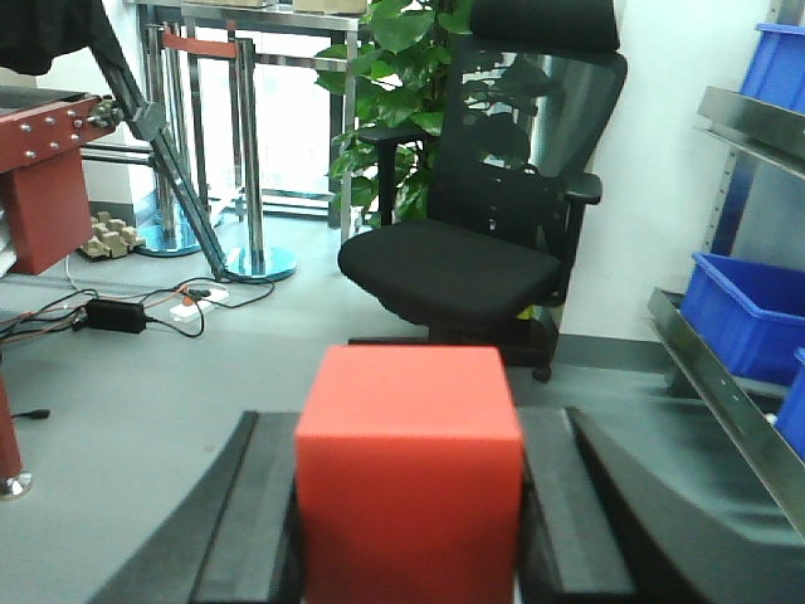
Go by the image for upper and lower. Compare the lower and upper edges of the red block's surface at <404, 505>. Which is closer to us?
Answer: the upper edge
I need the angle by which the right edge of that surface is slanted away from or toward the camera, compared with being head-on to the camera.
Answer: away from the camera by 1°
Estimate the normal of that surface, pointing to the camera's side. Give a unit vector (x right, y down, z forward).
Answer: x=0.01, y=0.34, z=-0.94
